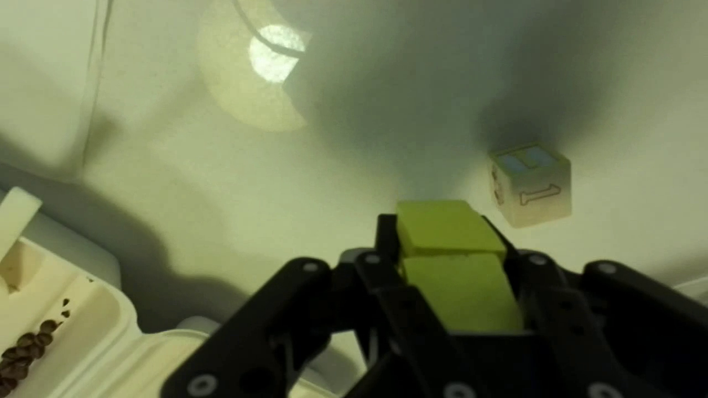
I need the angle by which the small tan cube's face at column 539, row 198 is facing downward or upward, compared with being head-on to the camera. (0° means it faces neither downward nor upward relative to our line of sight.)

29° down.

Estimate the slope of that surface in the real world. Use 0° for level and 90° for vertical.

5°.

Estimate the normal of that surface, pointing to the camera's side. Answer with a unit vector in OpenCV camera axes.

[0.07, 0.43, -0.90]

